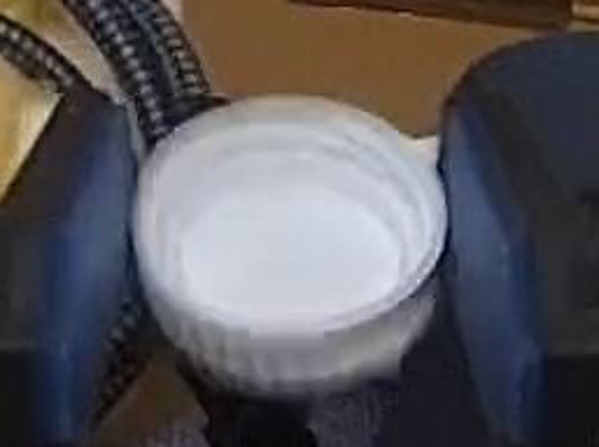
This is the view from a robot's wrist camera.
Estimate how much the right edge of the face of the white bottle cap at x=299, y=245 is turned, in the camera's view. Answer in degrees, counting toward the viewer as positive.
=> 1
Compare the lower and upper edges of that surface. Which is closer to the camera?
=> lower
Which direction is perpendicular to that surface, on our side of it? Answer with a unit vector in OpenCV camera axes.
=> x=-0.02, y=-0.52, z=-0.86
